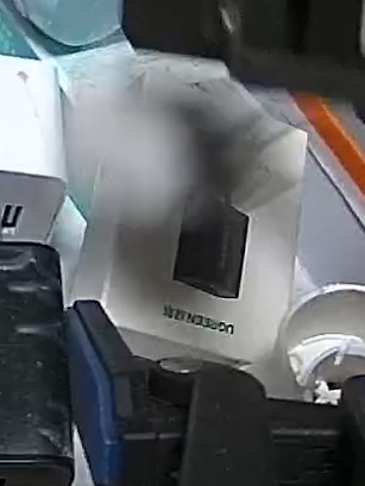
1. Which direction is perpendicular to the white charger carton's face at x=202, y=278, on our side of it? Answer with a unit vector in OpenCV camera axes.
x=0.42, y=-0.20, z=-0.89
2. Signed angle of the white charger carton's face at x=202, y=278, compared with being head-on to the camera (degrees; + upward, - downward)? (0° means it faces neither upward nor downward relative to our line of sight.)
10
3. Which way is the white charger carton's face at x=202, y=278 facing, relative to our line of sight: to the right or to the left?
Right
